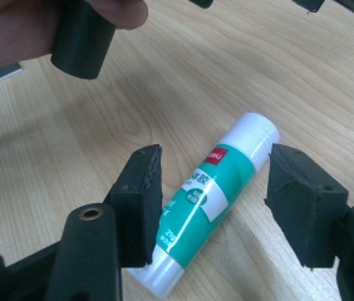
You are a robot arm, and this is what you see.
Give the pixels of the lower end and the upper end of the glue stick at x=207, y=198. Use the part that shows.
x=145, y=288 and x=263, y=116
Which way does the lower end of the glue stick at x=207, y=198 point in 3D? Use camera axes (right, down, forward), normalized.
[-0.59, 0.75, -0.32]
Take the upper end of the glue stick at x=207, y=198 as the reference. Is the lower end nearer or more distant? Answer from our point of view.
nearer
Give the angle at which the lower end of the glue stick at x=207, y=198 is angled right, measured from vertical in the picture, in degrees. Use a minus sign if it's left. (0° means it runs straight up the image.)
-34
